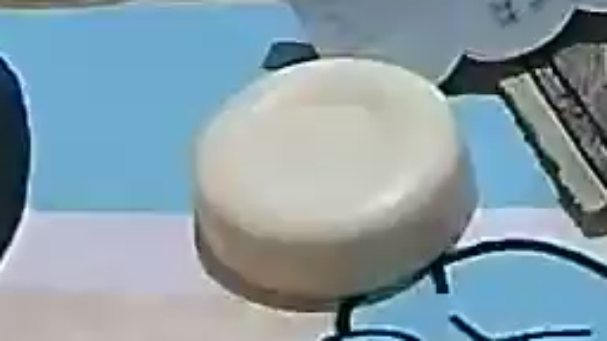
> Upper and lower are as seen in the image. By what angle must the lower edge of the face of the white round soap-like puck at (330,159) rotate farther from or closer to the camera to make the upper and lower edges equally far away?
turn it 44 degrees farther from the camera
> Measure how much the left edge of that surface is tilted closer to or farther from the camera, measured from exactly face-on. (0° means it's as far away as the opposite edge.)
13 degrees farther
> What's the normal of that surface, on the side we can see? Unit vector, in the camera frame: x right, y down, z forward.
[-0.17, -0.69, -0.71]
